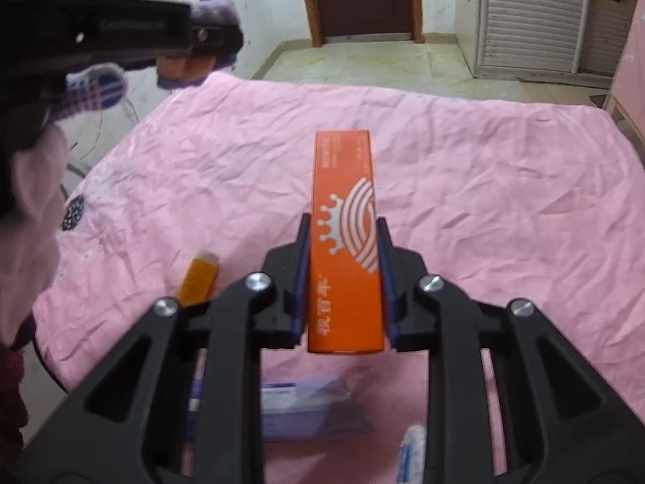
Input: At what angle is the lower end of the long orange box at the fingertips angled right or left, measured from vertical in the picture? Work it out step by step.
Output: Ends: lower (349, 353); upper (340, 130)
Result: 2 degrees right
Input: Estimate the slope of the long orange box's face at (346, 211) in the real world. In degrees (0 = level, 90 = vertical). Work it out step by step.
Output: Normal (right, down, forward): (-0.08, -0.33, -0.94)
Up: (-0.17, -0.52, -0.84)
Result: 14 degrees
